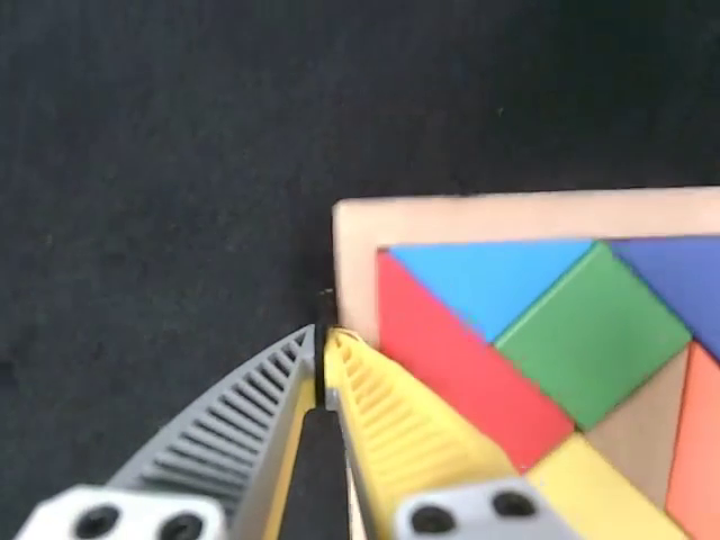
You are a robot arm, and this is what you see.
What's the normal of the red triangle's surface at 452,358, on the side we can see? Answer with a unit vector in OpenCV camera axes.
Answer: x=0.02, y=0.22, z=-0.98
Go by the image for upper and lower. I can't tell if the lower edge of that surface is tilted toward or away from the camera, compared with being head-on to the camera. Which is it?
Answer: away
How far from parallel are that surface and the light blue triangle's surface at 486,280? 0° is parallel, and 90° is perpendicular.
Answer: 1°
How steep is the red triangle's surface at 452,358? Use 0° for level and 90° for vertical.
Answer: 2°
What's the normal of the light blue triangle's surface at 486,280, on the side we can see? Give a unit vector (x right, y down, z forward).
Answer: x=0.02, y=0.24, z=-0.97
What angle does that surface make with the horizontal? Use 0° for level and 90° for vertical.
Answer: 2°
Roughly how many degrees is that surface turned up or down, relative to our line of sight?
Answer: 16° down
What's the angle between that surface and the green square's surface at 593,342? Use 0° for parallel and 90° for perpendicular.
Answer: 2°
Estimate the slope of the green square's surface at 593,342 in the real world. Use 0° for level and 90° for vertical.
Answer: 1°
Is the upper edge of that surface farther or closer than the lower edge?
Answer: closer
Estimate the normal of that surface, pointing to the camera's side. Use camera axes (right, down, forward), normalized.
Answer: x=0.04, y=0.27, z=-0.96
